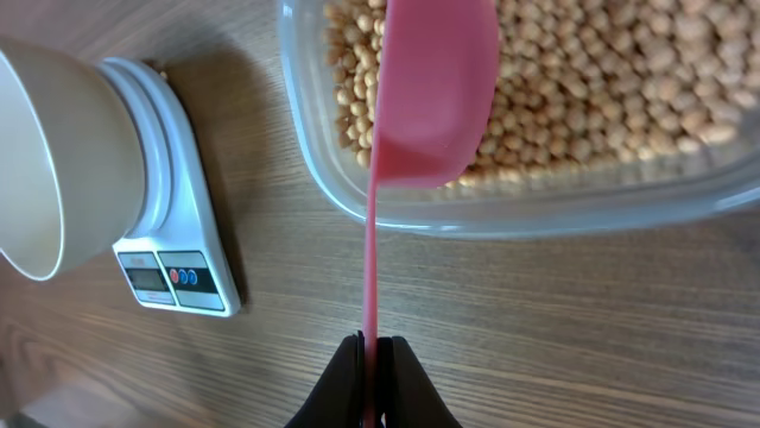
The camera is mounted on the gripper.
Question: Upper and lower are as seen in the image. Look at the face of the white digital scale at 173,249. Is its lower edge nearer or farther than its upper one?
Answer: farther

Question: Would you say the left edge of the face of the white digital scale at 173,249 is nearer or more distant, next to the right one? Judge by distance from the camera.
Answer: more distant

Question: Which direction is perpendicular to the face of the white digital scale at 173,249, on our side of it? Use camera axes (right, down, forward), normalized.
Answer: x=-0.47, y=0.35, z=-0.81

